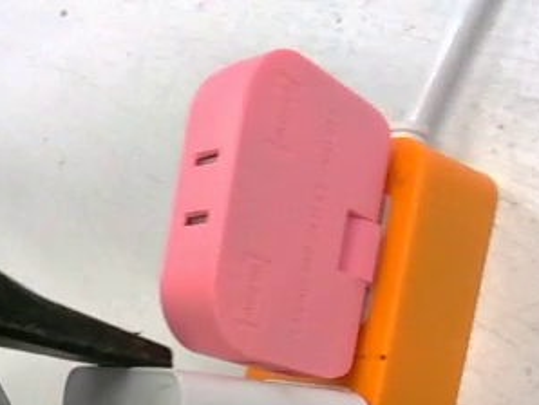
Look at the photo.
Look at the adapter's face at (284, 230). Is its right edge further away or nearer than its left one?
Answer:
further away
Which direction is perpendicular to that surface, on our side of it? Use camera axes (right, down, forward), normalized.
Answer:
(0.71, -0.11, -0.70)
